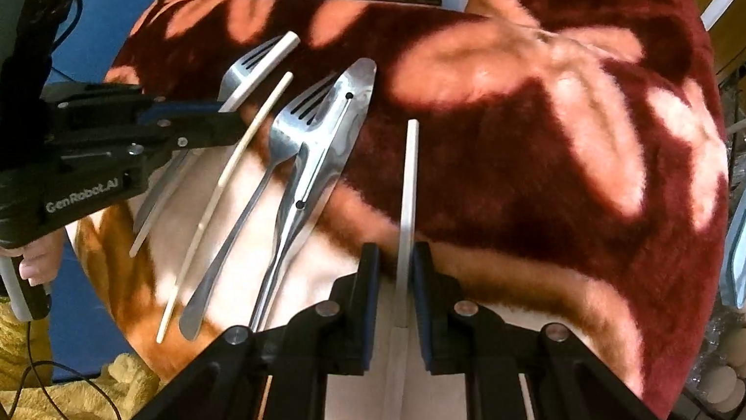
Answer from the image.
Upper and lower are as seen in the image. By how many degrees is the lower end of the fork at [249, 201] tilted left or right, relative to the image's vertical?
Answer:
Left by 28°.
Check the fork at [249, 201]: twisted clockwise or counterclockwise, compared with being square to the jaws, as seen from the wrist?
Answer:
Clockwise.
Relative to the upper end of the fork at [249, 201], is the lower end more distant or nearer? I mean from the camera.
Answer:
More distant.
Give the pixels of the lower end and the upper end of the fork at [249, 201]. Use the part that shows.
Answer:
[187, 339] and [331, 71]
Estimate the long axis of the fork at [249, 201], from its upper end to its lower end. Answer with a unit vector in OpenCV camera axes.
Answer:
(-0.54, 0.84, 0.10)
